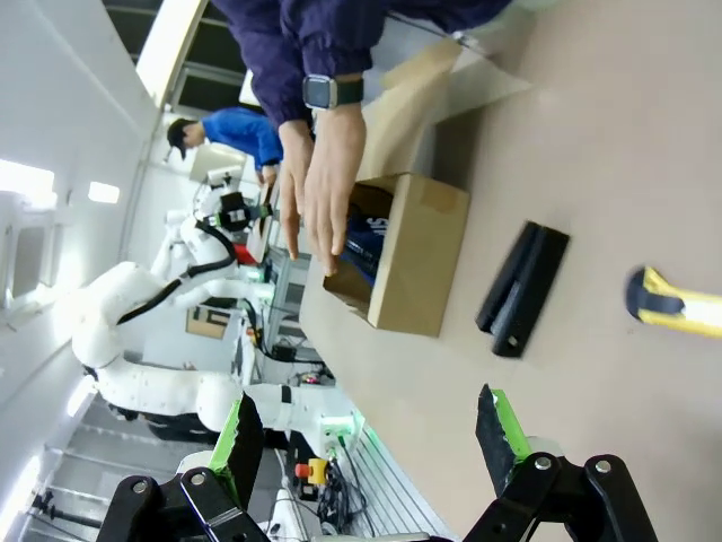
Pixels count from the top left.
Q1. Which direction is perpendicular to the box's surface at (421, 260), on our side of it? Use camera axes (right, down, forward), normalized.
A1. [0.32, 0.14, -0.94]

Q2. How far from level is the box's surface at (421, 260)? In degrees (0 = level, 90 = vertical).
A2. 90 degrees

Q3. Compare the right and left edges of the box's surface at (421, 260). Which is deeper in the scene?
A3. right

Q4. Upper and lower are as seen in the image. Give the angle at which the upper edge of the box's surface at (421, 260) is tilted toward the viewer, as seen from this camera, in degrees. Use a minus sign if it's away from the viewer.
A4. 8

